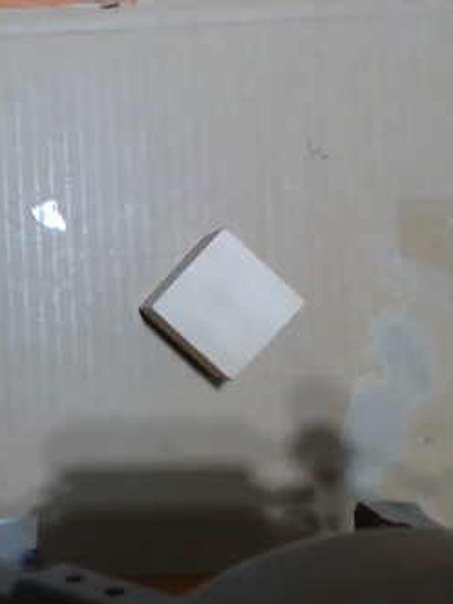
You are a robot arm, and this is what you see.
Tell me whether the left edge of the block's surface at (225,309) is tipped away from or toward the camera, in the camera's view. toward
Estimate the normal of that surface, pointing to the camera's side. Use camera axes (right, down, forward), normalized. x=0.18, y=-0.01, z=-0.98
